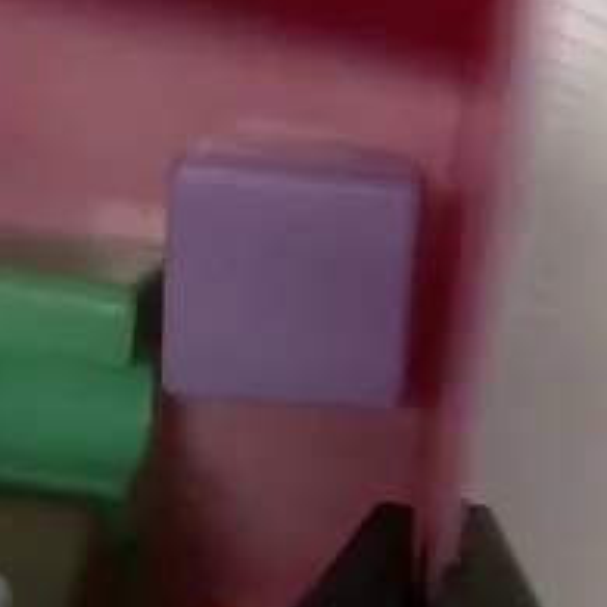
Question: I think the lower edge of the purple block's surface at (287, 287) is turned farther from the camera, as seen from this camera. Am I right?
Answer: yes

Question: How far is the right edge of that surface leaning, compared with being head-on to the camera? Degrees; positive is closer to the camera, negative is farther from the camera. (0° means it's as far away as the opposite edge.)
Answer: 5

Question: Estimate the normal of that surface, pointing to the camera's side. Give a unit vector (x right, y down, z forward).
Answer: x=-0.08, y=0.22, z=-0.97

